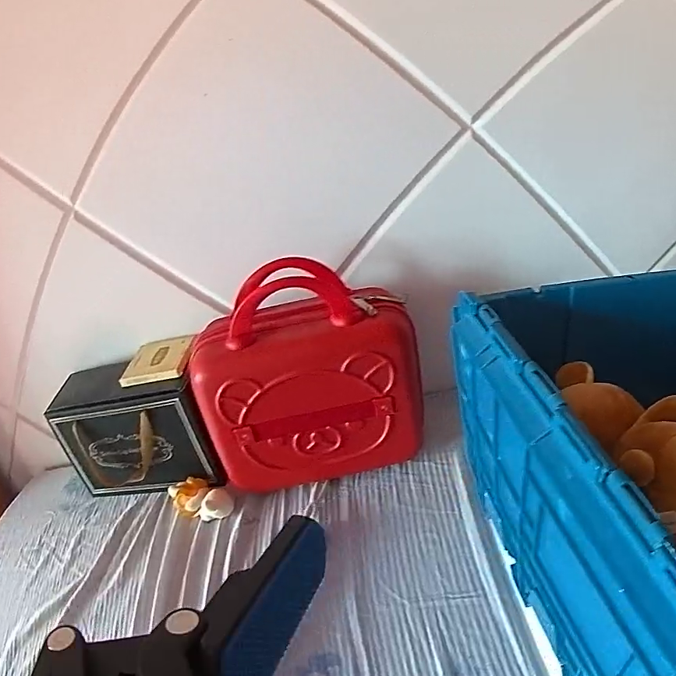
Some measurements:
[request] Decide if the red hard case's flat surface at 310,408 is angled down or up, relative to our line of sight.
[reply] down
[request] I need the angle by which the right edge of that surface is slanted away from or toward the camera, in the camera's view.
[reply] away by 3°
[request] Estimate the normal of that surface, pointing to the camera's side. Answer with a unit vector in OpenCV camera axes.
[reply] (0.07, 0.44, -0.90)
